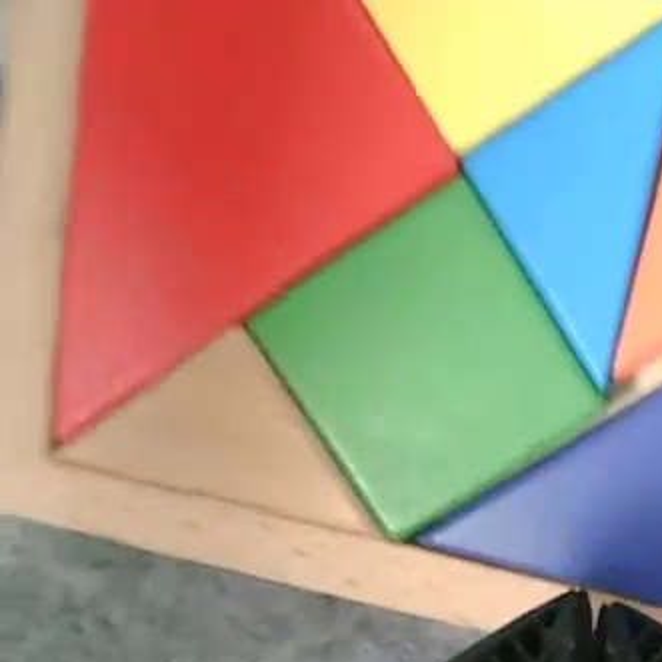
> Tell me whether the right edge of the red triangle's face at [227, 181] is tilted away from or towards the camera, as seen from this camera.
Towards the camera
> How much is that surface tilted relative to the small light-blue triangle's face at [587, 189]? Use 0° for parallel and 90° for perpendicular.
4 degrees
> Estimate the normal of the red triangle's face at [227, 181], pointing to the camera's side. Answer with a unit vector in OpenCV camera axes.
(-0.38, 0.04, -0.92)
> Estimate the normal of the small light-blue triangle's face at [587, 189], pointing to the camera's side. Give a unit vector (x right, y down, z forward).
(-0.43, 0.01, -0.90)
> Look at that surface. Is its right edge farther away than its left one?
No
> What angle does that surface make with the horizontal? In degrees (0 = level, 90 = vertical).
6 degrees
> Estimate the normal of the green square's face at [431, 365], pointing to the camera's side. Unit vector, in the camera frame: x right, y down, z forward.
(-0.42, 0.01, -0.91)
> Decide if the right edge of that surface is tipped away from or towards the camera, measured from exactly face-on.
Towards the camera
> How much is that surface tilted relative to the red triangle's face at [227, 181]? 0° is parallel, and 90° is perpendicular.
3 degrees
